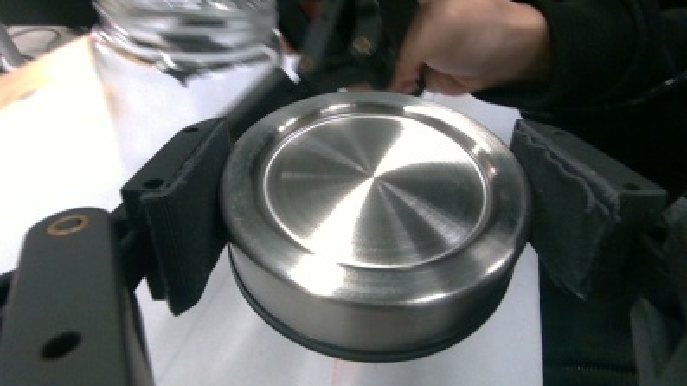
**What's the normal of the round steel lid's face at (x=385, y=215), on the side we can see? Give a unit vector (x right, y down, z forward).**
(0.00, -0.65, -0.76)

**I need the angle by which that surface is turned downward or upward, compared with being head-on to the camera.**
Upward by 38°

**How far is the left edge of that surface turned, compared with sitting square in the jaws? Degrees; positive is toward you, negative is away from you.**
0

